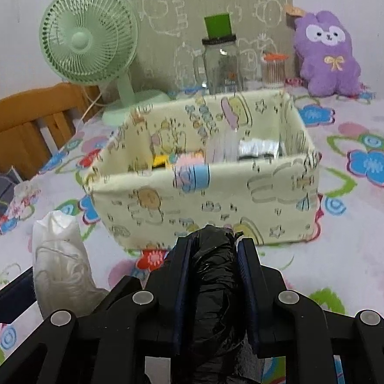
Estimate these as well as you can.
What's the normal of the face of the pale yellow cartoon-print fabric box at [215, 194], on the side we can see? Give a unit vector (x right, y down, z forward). x=-0.10, y=0.65, z=-0.75
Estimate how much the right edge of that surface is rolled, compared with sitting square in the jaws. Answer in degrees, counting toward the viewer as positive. 2
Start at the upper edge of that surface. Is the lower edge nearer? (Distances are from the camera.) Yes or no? No.
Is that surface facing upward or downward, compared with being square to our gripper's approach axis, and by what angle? Downward by 23°.
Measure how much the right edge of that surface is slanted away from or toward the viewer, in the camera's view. Toward the viewer by 2°.
